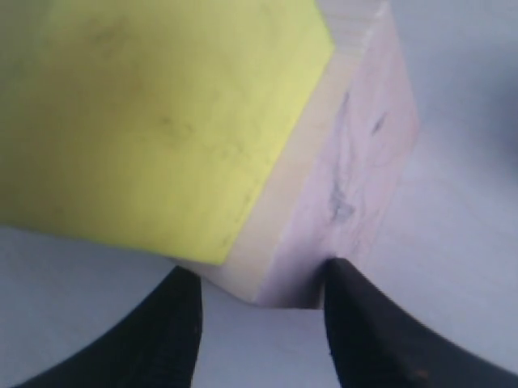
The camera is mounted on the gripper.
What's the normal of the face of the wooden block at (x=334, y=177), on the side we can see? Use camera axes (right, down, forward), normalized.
[0.80, 0.36, -0.49]
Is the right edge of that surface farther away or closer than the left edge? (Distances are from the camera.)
Farther away.
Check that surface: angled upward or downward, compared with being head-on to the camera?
Down.
